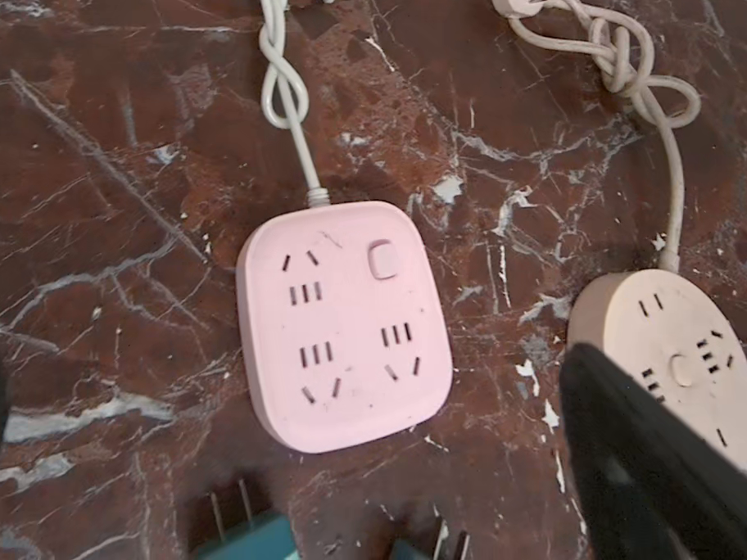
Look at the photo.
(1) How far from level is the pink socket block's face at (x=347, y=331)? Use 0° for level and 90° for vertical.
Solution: 0°
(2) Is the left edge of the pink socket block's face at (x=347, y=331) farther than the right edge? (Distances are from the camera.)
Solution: No
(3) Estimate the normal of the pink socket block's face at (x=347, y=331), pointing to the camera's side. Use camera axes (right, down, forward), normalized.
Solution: x=0.41, y=-0.11, z=-0.91
